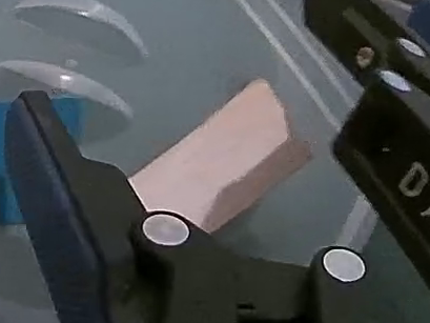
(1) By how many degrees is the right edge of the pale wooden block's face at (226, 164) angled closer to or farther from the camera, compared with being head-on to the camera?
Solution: Closer by 2°.
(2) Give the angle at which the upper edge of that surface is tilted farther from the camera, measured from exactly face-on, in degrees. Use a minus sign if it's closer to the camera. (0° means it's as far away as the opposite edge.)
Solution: 1
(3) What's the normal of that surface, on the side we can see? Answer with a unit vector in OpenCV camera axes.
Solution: x=-0.05, y=-0.02, z=-1.00
